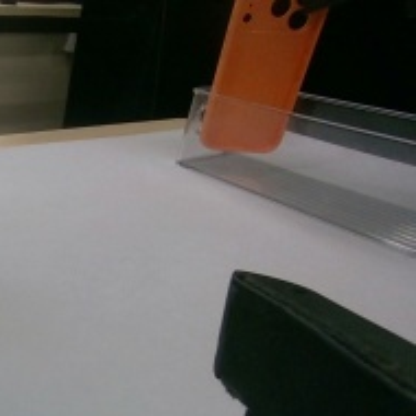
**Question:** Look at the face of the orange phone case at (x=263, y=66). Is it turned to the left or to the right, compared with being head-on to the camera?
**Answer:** Right.

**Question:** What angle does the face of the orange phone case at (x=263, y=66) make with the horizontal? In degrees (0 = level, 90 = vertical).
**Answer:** 83 degrees.

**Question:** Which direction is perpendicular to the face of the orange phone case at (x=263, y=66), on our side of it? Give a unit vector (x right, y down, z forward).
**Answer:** x=0.07, y=0.26, z=-0.96

